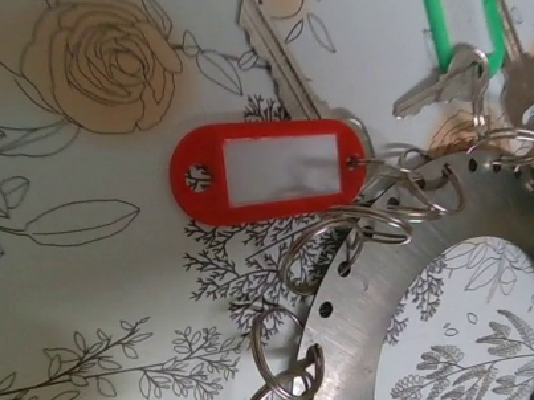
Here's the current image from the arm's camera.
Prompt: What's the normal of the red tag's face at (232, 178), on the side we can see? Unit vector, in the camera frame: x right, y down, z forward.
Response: [0.36, 0.05, -0.93]

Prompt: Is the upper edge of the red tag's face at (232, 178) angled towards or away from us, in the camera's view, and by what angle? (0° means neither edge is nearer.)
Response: 1 deg towards

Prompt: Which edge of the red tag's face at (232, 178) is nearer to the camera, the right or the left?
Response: left

